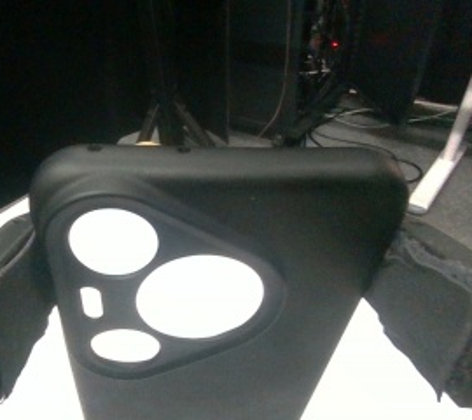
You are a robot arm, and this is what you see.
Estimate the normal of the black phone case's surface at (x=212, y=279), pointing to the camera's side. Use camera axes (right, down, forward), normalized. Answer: [0.18, 0.48, -0.86]
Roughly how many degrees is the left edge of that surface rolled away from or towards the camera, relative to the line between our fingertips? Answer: Towards the camera by 2 degrees.
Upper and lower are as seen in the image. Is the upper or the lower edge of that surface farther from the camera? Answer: The lower edge.
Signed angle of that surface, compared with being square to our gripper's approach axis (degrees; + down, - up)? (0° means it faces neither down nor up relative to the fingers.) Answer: 11
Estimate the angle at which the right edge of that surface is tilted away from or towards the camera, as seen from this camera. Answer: Away from the camera by 9 degrees.
